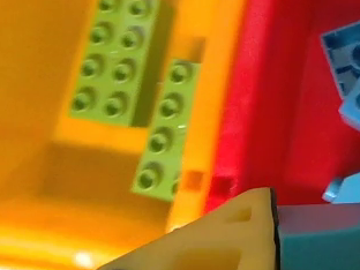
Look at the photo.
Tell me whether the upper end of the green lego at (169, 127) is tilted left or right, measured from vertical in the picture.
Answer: Right
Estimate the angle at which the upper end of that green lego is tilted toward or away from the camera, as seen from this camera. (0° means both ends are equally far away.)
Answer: Toward the camera by 3 deg
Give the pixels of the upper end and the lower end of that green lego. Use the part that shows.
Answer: (186, 61) and (151, 198)
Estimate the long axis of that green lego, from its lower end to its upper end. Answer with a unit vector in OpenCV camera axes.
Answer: [0.20, -0.98, -0.05]
